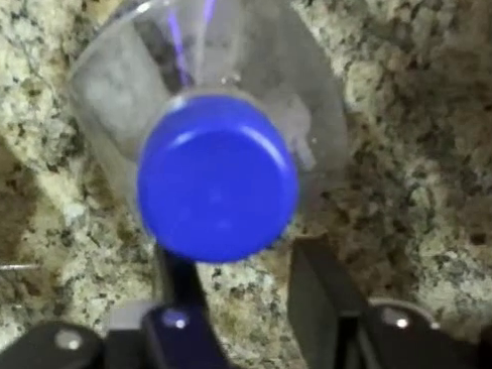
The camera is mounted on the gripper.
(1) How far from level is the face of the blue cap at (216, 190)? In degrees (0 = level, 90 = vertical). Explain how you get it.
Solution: Normal (right, down, forward): (0.09, 0.30, -0.95)
Up: (0.08, 0.32, -0.95)
Result: 1 deg
